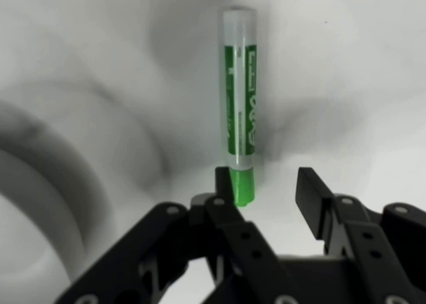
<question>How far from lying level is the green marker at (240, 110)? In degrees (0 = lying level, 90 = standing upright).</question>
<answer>1 degree</answer>
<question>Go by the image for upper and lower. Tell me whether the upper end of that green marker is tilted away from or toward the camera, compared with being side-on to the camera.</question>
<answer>Toward</answer>
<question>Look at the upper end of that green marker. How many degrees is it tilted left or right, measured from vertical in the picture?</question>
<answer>Left by 1 degree</answer>
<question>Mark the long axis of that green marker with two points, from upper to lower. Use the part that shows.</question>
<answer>(238, 5) and (242, 206)</answer>
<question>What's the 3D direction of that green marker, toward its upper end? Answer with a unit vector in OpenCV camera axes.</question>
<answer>x=-0.05, y=-0.93, z=-0.36</answer>
